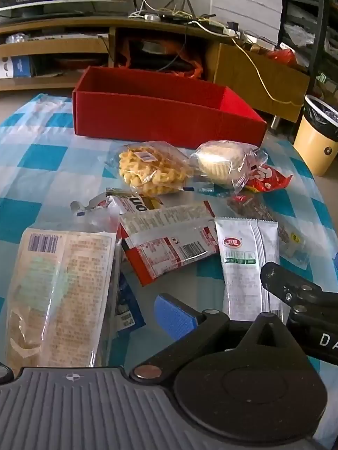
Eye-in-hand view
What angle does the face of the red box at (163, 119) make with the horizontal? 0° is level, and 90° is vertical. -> 86 degrees
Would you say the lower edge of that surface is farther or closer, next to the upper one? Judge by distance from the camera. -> Farther
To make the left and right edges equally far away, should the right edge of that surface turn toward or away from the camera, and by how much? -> Turn it 7 degrees toward the camera
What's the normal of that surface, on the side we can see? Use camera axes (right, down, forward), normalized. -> x=0.08, y=0.73, z=-0.68
